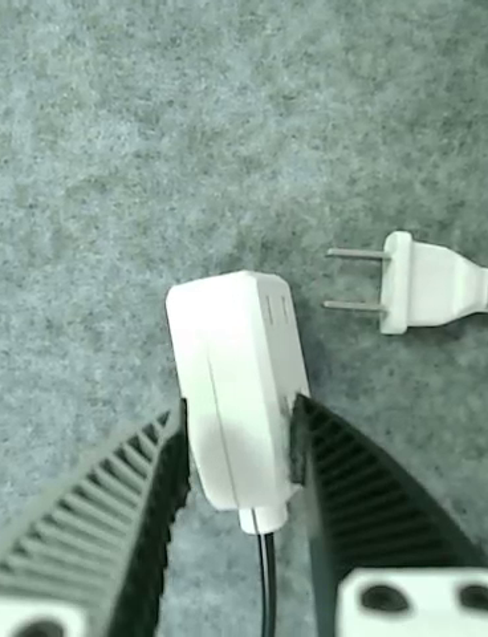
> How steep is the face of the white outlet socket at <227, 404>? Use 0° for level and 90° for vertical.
12 deg.
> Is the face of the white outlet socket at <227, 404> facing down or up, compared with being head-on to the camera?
Down.
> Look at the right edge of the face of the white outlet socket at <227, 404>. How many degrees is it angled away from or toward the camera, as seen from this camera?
16 deg toward the camera.
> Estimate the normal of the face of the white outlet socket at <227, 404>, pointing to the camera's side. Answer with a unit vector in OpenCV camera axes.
[-0.25, 0.07, -0.97]
